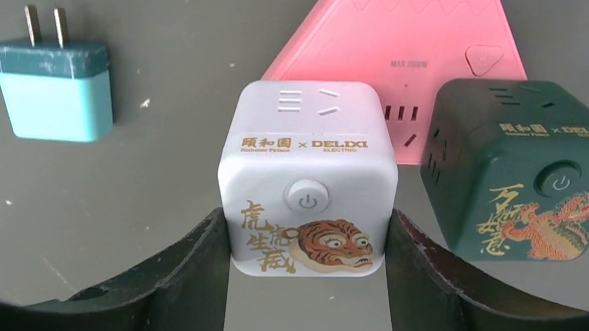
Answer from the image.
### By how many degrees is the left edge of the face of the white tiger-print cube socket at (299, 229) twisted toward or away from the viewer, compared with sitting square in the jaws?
1 degree toward

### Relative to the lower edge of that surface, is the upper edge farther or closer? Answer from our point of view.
closer

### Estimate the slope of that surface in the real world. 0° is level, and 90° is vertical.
8 degrees

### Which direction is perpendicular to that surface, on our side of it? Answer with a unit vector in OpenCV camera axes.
[-0.03, 0.52, -0.85]

